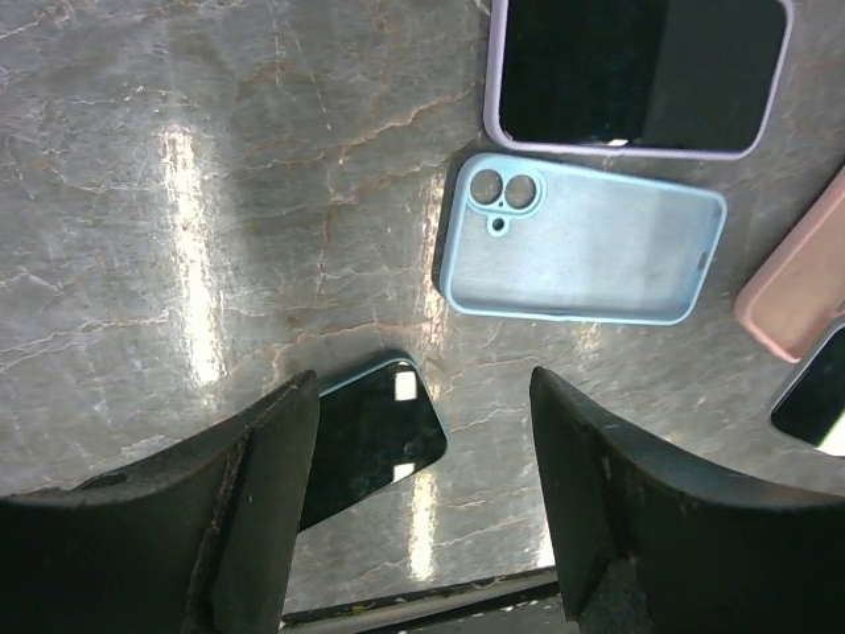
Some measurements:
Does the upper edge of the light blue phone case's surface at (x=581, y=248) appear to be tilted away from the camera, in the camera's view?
nope

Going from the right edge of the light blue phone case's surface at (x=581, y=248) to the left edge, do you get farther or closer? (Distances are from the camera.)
closer

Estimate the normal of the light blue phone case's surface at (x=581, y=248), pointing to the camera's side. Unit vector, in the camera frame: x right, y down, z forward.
(0.26, 0.36, -0.89)

